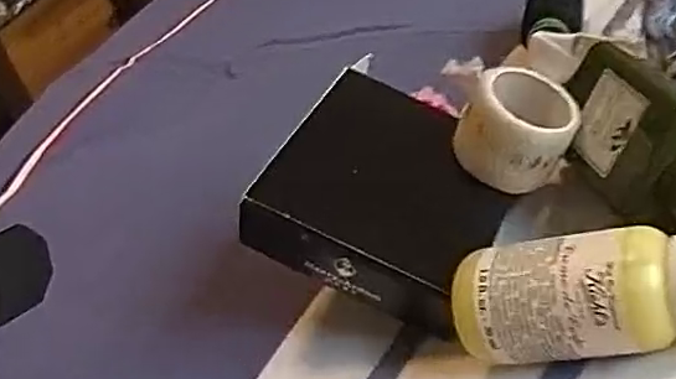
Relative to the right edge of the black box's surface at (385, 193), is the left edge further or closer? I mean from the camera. closer
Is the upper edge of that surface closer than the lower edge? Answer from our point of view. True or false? false
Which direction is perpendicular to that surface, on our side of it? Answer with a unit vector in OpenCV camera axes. x=0.12, y=-0.66, z=-0.74
